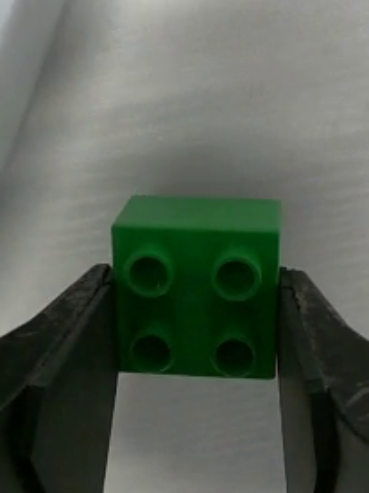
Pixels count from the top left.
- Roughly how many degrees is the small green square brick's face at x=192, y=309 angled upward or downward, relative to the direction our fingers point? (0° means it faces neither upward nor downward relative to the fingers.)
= Up by 28 degrees
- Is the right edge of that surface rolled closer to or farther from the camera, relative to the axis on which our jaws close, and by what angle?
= Closer by 4 degrees
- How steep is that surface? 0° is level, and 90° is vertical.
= 5 degrees
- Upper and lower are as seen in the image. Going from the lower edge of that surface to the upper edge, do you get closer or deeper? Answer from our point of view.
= Closer
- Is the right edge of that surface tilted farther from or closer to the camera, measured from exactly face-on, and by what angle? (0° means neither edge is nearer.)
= Closer by 8 degrees
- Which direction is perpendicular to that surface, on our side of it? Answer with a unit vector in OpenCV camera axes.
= x=-0.13, y=0.44, z=-0.89
